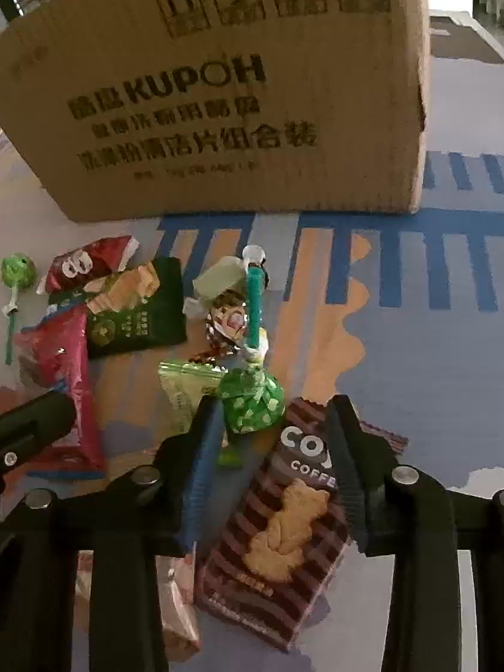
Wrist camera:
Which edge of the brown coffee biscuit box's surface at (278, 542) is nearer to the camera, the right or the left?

Right

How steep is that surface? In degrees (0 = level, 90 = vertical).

3 deg

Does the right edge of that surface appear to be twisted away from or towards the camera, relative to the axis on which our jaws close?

Towards

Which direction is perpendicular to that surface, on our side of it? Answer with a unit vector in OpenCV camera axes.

[-0.21, -0.48, -0.85]

